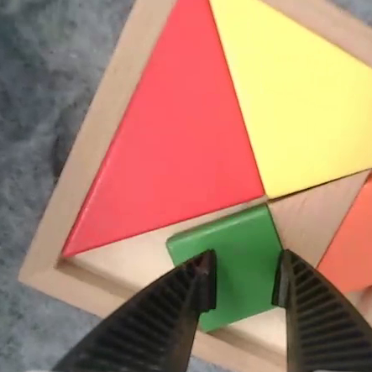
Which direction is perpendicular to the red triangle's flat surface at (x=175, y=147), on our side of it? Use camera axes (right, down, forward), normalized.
(-0.11, 0.19, -0.98)
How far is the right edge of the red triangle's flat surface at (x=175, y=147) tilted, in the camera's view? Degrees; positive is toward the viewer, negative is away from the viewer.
8
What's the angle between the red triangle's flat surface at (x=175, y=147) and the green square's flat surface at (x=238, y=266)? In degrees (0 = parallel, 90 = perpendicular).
2°
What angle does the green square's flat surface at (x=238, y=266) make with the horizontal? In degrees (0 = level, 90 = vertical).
2°
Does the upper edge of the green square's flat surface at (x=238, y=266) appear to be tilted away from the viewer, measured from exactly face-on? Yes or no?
no
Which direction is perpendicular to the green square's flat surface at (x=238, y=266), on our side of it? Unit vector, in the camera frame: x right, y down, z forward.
(-0.12, 0.22, -0.97)
